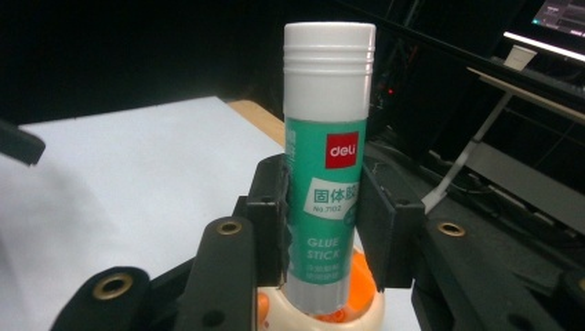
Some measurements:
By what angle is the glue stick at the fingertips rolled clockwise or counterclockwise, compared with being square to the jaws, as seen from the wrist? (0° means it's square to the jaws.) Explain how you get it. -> Ends: upper (331, 22); lower (317, 314)
Axis, lower to upper (right, down, forward): (0.02, -0.96, -0.29)
Fingers: (-0.01, -0.31, 0.95)
Result: Clockwise by 1°
